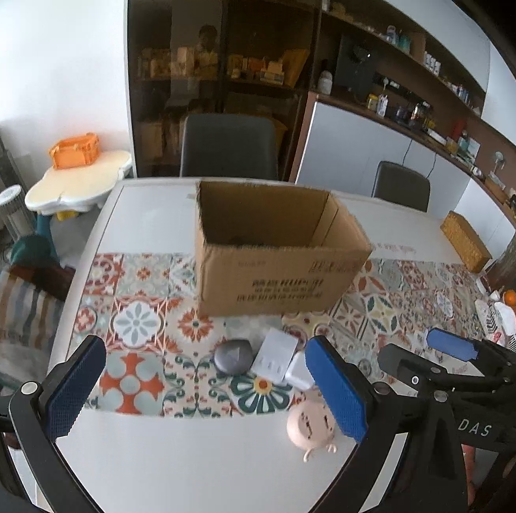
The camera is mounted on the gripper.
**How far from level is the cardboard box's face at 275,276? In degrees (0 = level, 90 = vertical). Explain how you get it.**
Normal (right, down, forward): [0.21, 0.73, -0.65]
Up: [0.20, -0.68, -0.70]
Result: 90°

